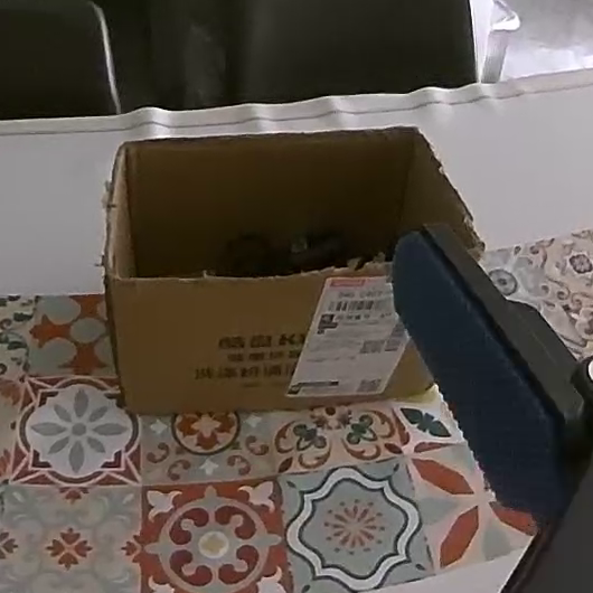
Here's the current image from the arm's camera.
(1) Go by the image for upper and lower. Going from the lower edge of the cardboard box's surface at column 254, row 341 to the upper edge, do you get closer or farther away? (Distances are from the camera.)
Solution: closer
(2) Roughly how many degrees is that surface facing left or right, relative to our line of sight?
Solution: 7 degrees right
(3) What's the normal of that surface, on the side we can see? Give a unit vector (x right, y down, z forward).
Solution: [0.12, 0.75, -0.66]
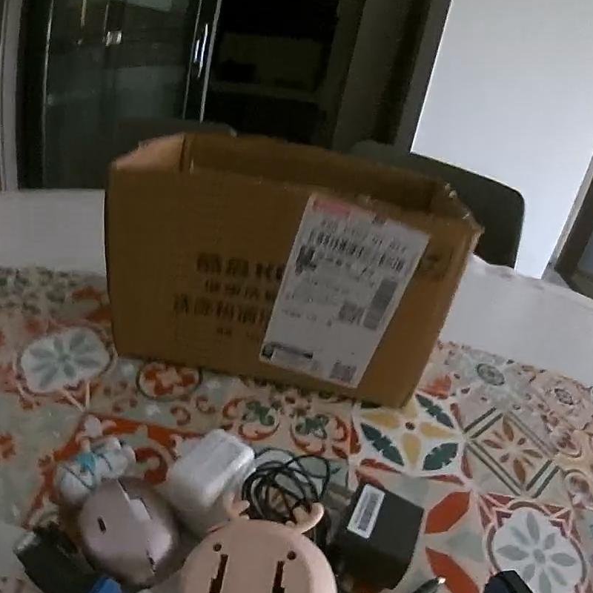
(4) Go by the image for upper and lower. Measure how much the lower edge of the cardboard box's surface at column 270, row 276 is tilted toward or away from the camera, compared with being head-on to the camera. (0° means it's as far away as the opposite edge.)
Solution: 26 degrees away from the camera
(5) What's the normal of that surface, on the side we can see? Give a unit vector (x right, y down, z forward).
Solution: [-0.16, 0.47, -0.87]
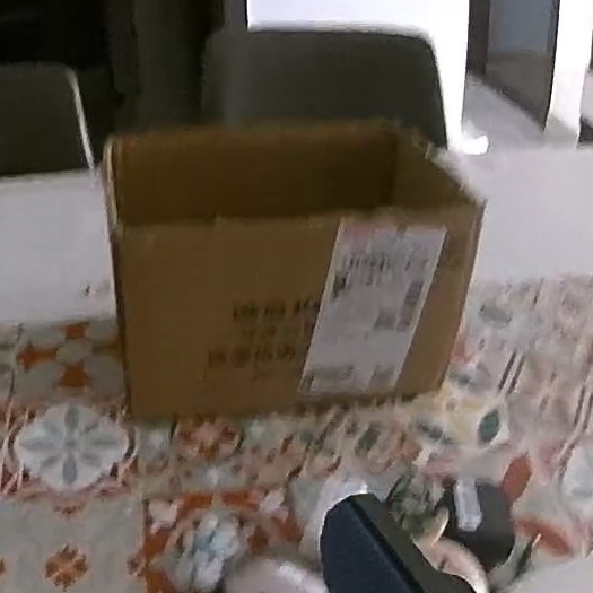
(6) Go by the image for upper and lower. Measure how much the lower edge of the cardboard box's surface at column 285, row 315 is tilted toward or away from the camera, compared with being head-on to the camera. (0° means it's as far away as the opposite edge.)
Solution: 37 degrees away from the camera
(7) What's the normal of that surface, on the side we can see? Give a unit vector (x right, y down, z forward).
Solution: [0.19, 0.58, -0.79]
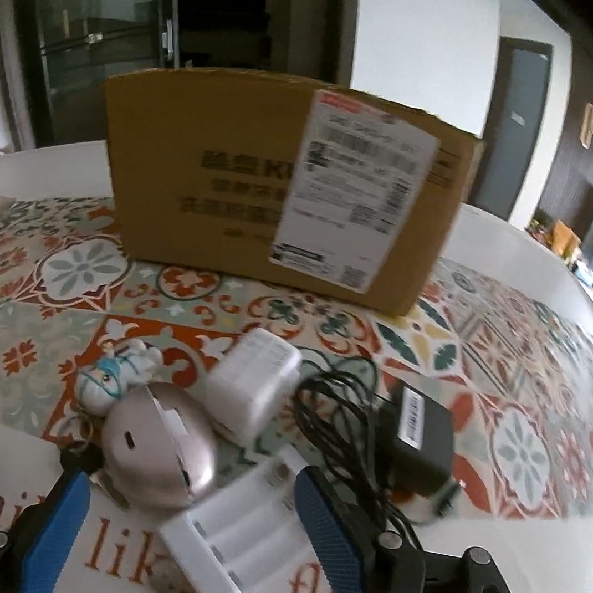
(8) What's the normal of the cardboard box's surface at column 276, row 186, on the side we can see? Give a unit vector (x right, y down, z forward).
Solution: [-0.10, 0.62, -0.78]
